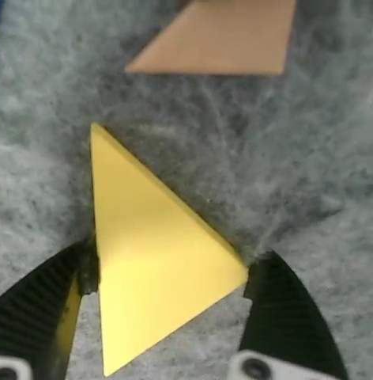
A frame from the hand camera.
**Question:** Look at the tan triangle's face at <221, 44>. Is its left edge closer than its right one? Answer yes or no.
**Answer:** yes

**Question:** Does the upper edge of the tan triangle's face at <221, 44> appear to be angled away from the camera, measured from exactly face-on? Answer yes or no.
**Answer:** no

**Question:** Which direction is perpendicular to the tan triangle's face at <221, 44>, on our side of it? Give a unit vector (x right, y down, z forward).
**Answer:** x=0.11, y=0.50, z=-0.86

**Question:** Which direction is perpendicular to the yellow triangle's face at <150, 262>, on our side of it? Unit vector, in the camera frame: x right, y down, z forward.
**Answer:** x=0.11, y=0.44, z=-0.89

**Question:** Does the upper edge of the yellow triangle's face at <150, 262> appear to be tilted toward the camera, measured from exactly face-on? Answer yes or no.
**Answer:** yes

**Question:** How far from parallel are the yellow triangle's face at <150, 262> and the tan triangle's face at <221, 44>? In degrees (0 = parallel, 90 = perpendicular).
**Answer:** 4°

